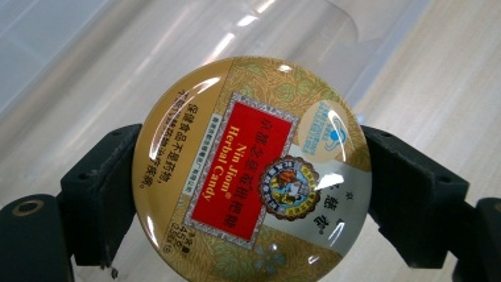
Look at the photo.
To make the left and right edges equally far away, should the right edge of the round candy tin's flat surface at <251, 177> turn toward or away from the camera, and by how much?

turn it 6° toward the camera

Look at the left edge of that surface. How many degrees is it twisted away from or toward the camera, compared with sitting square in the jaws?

0°

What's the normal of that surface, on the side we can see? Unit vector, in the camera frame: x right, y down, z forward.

(0.09, -0.02, -1.00)

